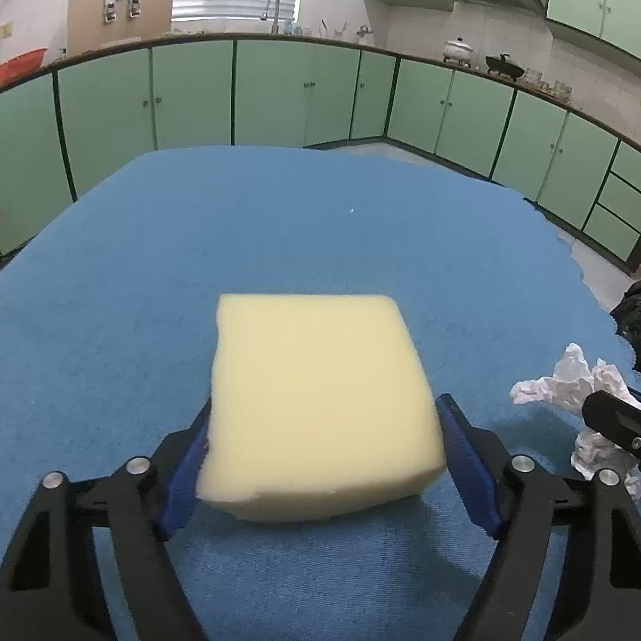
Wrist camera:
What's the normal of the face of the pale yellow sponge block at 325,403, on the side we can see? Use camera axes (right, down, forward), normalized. [0.11, -0.69, -0.72]
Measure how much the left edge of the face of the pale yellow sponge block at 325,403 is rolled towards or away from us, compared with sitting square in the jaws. 7 degrees towards
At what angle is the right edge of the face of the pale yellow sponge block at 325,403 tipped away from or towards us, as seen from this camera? 8 degrees away
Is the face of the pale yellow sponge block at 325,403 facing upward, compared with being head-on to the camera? Yes
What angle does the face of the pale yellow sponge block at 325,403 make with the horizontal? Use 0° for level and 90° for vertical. 2 degrees
